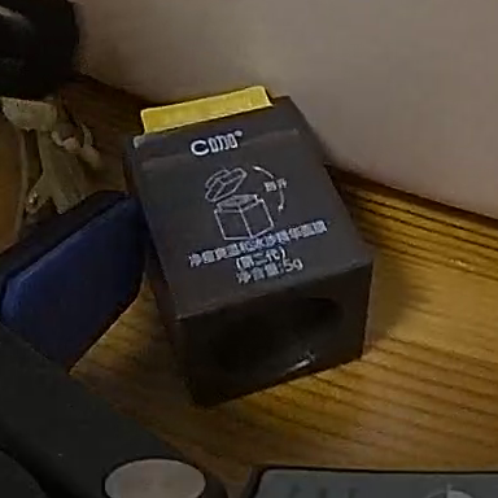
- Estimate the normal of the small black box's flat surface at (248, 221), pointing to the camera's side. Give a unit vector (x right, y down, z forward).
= x=-0.05, y=-0.56, z=-0.83
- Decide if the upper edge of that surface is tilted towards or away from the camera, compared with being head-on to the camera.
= away from the camera
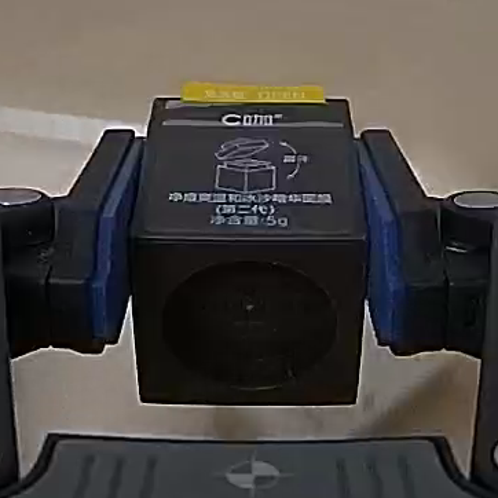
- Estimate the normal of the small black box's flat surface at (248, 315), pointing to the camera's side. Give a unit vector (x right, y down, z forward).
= x=0.01, y=0.58, z=-0.81
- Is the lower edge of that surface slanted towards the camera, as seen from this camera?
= nope
